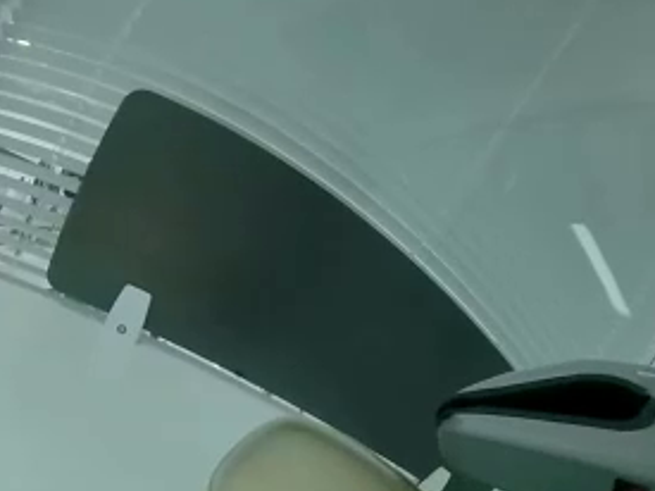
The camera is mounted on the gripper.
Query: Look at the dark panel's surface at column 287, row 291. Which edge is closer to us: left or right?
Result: Left
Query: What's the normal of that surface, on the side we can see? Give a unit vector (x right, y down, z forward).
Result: (0.32, -0.01, -0.95)
